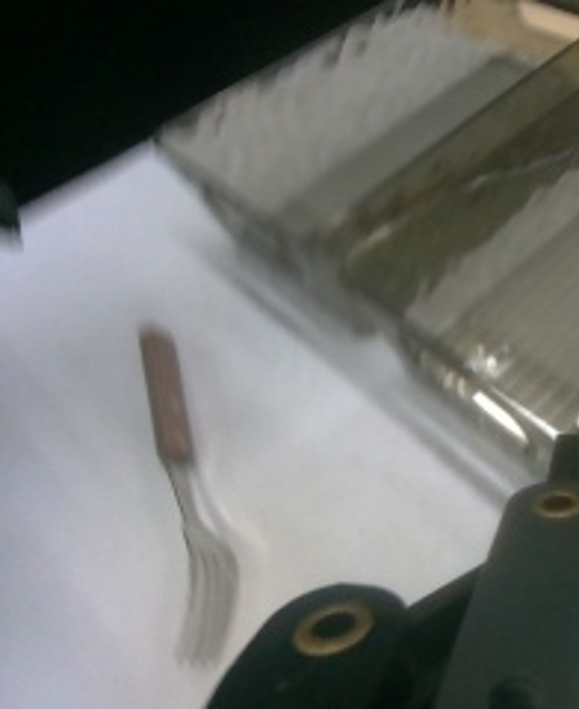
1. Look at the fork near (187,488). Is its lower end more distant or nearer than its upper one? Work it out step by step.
Ends: lower (226,653); upper (149,326)
Axis, upper to lower (right, down, forward): x=0.23, y=0.65, z=-0.72
Result: nearer
